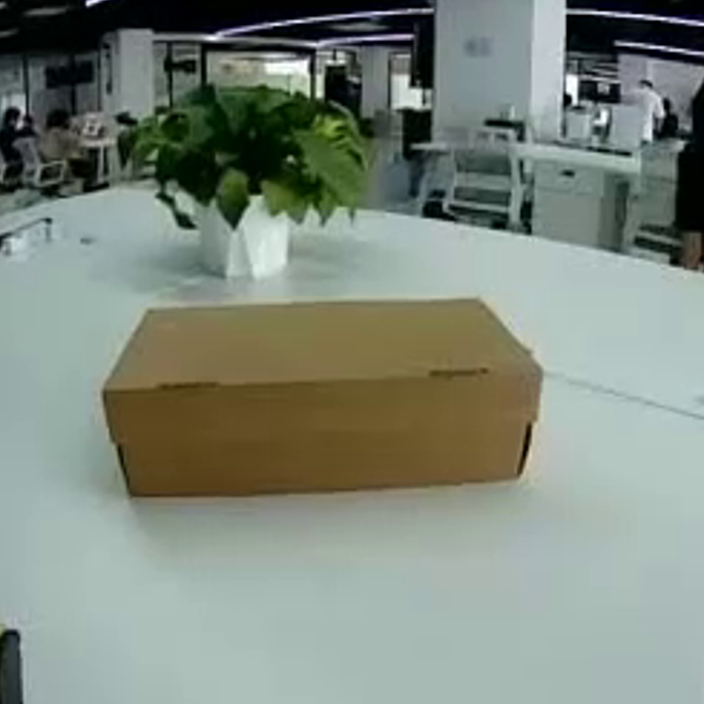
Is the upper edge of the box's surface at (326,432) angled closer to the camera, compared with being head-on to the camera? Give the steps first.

Normal (right, down, forward): x=0.09, y=0.44, z=-0.89
Result: Yes

